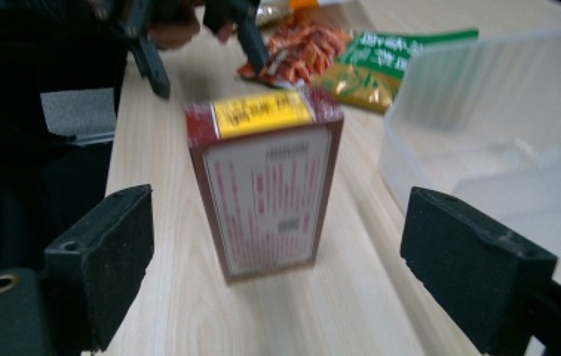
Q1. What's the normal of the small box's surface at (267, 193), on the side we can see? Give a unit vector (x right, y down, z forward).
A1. [0.25, 0.72, -0.65]

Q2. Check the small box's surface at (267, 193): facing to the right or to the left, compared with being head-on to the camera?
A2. to the right

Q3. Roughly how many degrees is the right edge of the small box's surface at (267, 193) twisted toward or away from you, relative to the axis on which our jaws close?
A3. away from me by 10°

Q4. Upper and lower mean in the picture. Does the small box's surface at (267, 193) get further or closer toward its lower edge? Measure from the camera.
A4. further

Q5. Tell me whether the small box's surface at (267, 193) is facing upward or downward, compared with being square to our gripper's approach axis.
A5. downward

